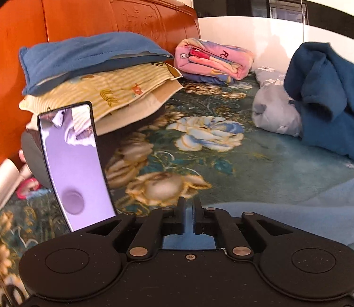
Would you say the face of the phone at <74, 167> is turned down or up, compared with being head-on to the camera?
down
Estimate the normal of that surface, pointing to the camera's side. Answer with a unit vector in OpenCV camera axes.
[0.42, 0.11, -0.90]
